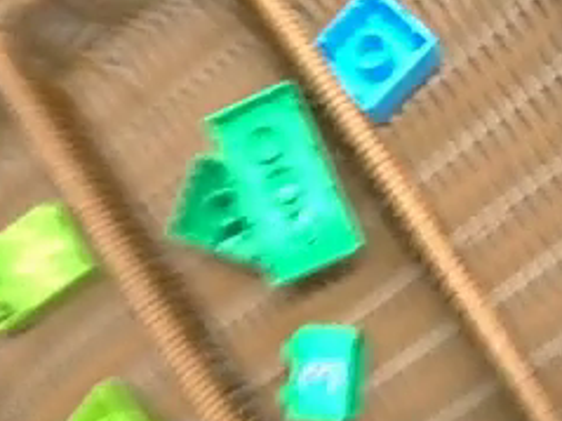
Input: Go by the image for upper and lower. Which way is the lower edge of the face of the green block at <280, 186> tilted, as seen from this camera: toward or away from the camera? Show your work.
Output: Normal (right, down, forward): [-0.20, -0.23, -0.95]
Result: toward the camera
